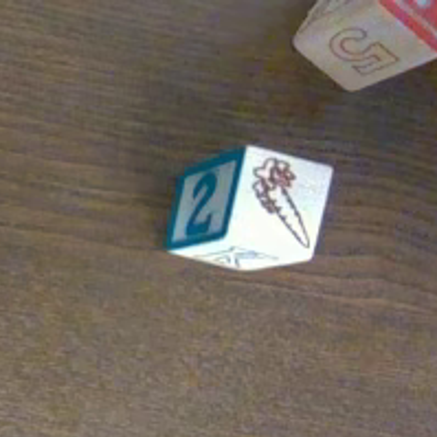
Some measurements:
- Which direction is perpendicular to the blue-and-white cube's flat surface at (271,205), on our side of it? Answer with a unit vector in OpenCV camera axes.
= [0.61, -0.15, -0.78]
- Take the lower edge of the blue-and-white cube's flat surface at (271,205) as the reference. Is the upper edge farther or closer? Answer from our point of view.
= Farther.
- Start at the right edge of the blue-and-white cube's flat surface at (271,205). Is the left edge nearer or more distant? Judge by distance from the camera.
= Nearer.
